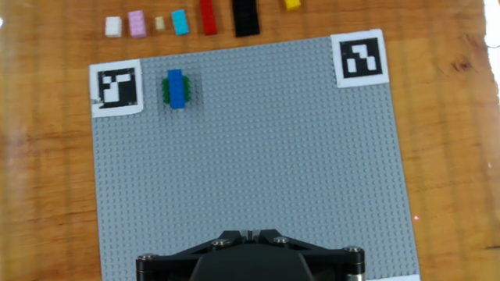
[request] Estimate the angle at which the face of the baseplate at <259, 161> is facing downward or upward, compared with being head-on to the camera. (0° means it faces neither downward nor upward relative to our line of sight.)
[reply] 4° up
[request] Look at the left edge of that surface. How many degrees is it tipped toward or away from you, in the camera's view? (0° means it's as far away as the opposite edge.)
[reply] 1° away
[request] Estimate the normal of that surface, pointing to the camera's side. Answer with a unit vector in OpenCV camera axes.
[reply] x=-0.04, y=-0.13, z=-0.99
